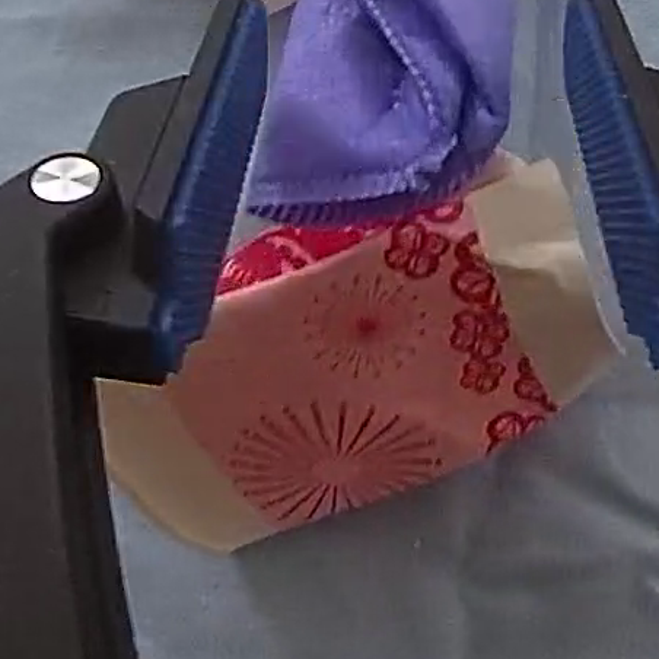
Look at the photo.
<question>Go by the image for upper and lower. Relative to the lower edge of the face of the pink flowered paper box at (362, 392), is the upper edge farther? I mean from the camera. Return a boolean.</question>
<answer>false</answer>
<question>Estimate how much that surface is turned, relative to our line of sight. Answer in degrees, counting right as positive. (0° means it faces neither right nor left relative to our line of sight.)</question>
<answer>-1</answer>
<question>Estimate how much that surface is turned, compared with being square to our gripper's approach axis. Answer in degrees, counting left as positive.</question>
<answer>-2</answer>
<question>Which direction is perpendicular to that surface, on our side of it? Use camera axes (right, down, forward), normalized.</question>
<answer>x=-0.05, y=0.55, z=-0.84</answer>
